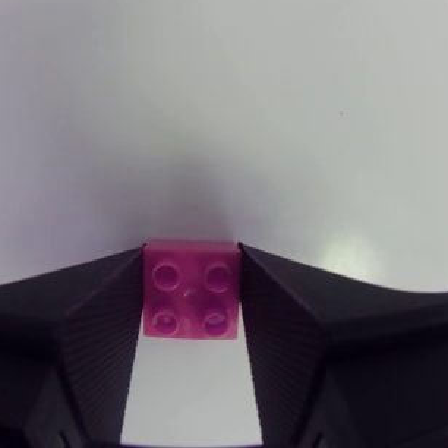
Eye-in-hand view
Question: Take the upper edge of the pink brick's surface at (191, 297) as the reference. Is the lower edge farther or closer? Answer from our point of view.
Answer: farther

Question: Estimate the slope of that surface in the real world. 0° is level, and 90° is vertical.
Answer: 3°

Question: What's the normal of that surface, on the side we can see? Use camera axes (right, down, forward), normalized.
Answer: (0.07, 0.17, -0.98)

